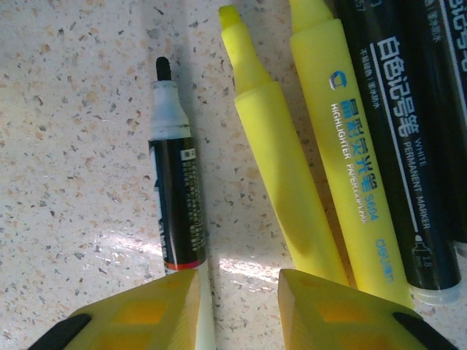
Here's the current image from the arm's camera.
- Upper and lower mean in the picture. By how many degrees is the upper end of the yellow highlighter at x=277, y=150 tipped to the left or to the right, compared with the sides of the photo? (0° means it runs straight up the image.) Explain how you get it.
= Ends: upper x=225, y=5; lower x=326, y=290
Result: 19 deg left.
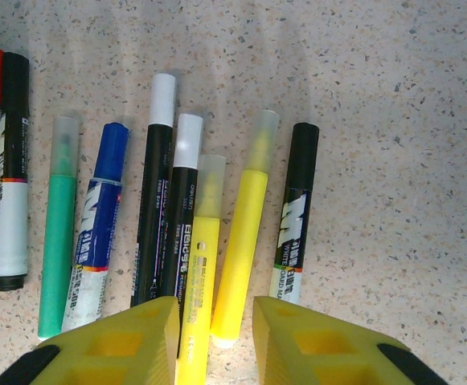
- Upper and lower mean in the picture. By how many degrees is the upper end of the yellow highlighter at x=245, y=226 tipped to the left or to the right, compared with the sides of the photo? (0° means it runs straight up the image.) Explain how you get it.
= Ends: upper x=267, y=110; lower x=221, y=347
Result: 11 deg right.
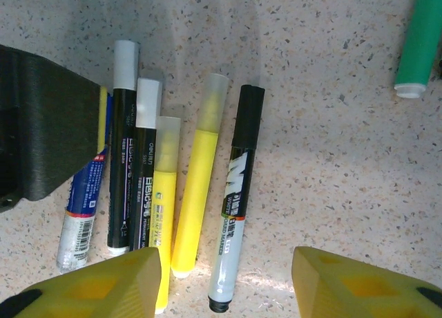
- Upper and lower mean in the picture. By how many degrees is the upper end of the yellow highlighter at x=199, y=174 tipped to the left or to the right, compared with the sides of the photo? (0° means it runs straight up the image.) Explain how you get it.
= Ends: upper x=219, y=74; lower x=179, y=277
Result: 11 deg right.
